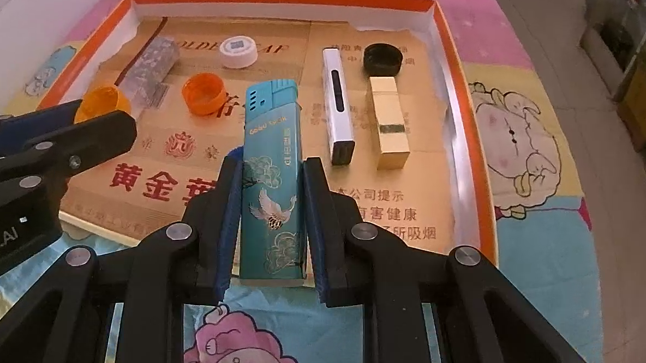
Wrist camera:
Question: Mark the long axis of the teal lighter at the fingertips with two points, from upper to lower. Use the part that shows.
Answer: x=272, y=79 and x=270, y=283

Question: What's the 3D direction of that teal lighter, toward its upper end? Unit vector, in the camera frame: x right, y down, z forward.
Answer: [-0.06, -0.95, 0.31]

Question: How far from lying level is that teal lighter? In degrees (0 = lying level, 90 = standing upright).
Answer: 10°.

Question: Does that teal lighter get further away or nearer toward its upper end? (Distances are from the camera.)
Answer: Further away.

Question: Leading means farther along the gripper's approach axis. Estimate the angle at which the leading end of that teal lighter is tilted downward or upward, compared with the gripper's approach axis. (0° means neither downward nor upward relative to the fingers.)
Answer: 39° upward.

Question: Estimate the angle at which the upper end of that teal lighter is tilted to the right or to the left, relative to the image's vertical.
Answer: 0°.

